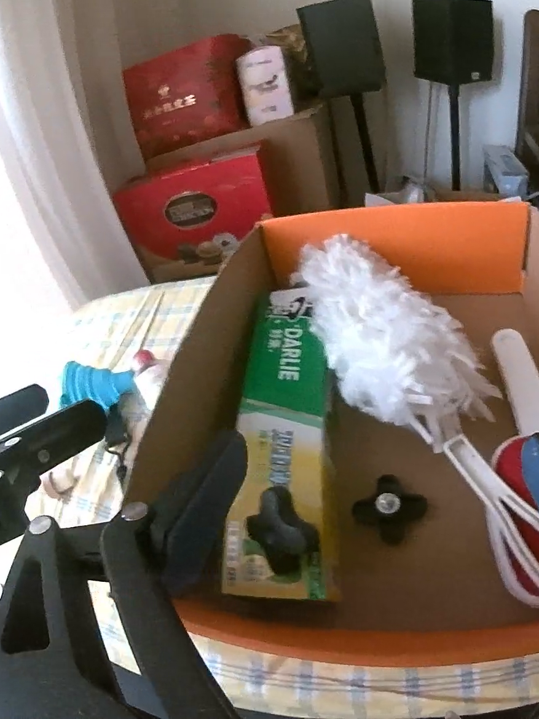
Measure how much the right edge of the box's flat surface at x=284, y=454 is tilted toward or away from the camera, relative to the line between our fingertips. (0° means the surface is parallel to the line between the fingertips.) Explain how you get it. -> Normal (right, down, forward): (-0.28, -0.64, -0.72)
Line between the fingertips: (0.96, 0.01, -0.29)
Result: 4 degrees toward
